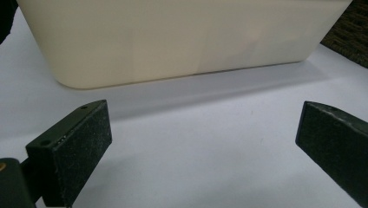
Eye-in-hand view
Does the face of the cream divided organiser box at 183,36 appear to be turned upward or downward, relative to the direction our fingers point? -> down
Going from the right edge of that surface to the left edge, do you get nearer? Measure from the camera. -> yep
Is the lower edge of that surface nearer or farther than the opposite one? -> farther
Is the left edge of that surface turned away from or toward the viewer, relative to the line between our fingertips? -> toward
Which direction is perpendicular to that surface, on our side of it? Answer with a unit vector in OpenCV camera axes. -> x=0.38, y=0.71, z=-0.59
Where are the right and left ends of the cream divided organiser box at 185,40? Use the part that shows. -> 345,25 and 35,54
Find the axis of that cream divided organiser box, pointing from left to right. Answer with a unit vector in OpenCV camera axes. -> x=0.92, y=-0.20, z=0.35
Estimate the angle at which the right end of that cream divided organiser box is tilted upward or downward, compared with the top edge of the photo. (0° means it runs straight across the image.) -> up by 5 deg
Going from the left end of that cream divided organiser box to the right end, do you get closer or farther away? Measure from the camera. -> farther away
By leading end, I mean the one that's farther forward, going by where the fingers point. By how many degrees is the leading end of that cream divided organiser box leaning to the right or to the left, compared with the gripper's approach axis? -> right by 67 deg
